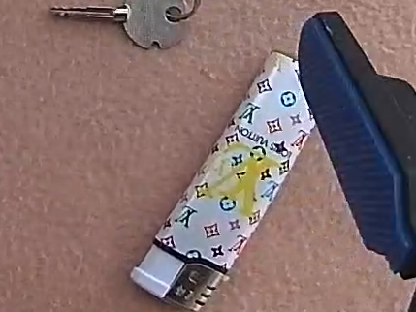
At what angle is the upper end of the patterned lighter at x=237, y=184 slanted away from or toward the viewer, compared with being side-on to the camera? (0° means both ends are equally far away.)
Away by 3°.

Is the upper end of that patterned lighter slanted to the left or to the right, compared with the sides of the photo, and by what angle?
Right by 30°.

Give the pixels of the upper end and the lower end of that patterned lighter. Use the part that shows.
x=302, y=60 and x=164, y=302

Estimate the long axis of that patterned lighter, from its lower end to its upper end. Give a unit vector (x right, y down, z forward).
(0.48, -0.88, 0.07)

